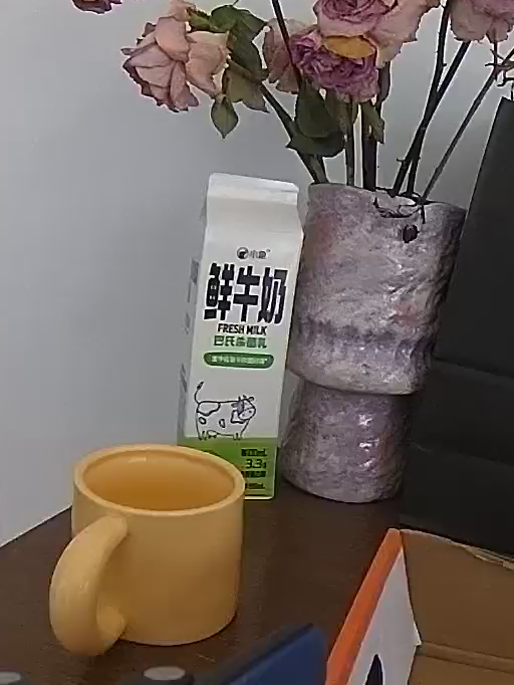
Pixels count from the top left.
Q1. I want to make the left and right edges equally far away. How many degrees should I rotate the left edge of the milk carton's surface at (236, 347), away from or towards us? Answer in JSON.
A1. {"turn": "away", "degrees": 9}

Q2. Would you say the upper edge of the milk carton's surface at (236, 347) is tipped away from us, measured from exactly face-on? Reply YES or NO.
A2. NO

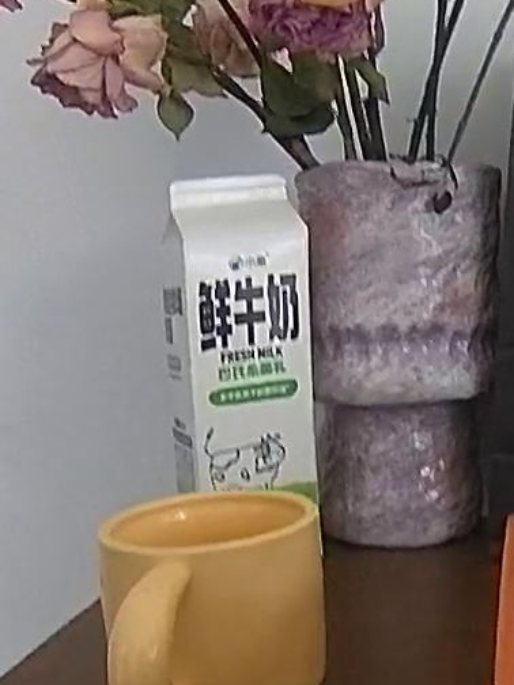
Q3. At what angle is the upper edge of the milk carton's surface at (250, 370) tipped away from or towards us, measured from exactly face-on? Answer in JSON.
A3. {"direction": "towards", "degrees": 4}

